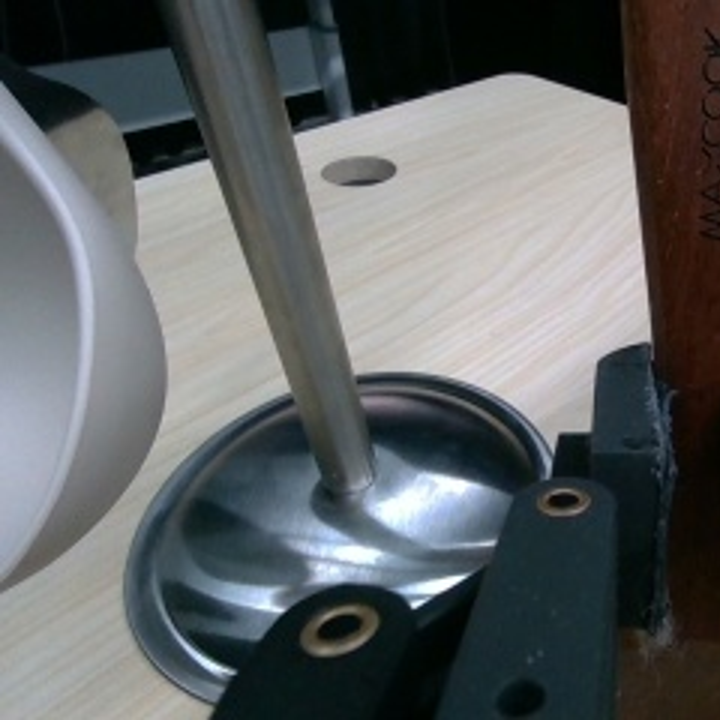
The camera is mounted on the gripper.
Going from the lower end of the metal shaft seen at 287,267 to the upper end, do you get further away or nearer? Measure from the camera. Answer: nearer
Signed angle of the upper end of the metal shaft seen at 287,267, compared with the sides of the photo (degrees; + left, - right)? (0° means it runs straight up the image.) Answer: 17
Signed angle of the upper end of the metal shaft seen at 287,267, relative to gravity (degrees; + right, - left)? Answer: -1
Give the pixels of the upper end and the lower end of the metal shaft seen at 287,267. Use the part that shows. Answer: 205,0 and 356,491
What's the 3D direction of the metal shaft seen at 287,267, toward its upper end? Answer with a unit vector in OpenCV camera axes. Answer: [-0.18, -0.76, -0.62]
